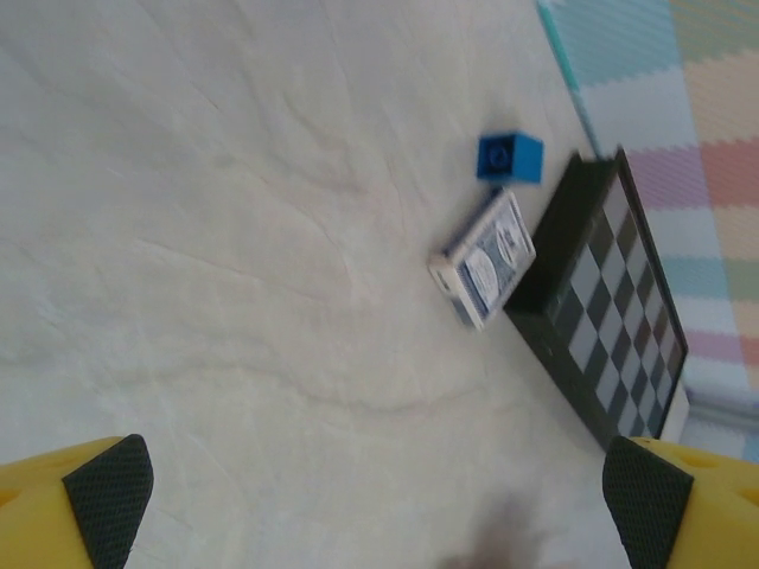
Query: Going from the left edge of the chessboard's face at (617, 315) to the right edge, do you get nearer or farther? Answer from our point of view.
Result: farther
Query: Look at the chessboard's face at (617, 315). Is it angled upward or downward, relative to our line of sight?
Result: downward
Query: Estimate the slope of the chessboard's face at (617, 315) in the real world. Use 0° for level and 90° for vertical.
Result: 1 deg
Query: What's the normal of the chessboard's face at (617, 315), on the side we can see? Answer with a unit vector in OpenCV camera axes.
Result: (0.67, 0.10, -0.74)
